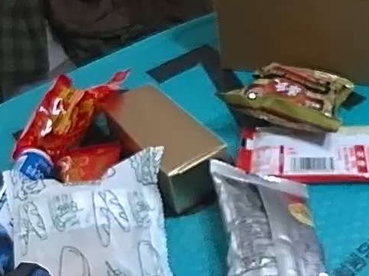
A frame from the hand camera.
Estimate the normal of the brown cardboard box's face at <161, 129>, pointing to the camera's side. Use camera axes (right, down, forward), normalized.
x=-0.15, y=-0.76, z=-0.63

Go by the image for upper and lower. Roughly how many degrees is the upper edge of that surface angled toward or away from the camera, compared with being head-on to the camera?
52° away

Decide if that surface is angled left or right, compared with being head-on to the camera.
Left

